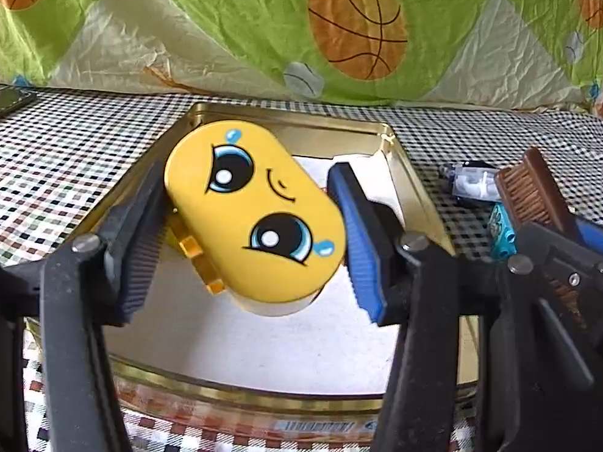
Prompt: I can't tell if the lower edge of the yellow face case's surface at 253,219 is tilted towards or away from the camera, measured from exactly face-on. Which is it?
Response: towards

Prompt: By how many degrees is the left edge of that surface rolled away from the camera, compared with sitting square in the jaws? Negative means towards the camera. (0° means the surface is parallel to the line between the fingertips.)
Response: 4

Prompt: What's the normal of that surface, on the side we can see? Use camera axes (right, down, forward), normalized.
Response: [0.07, -0.32, -0.94]

